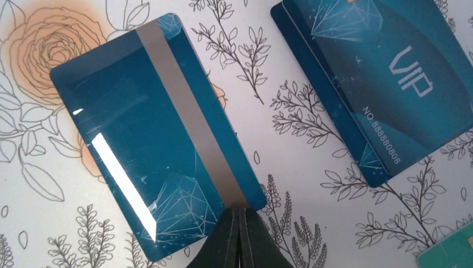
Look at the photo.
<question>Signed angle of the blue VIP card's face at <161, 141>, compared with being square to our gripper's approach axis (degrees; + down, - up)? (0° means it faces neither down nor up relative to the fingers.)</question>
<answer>-24</answer>
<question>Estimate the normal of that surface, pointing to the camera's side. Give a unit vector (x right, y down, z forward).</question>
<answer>x=0.05, y=0.02, z=-1.00</answer>
